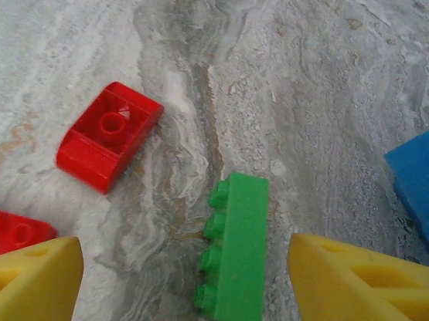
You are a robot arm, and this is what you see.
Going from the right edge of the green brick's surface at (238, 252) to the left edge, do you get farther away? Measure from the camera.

Nope

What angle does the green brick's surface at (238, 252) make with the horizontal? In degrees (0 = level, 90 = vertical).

2°

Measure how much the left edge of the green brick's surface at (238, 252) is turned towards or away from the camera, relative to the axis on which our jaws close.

Towards the camera by 6°

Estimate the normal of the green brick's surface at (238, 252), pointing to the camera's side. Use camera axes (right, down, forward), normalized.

x=0.19, y=-0.39, z=-0.90

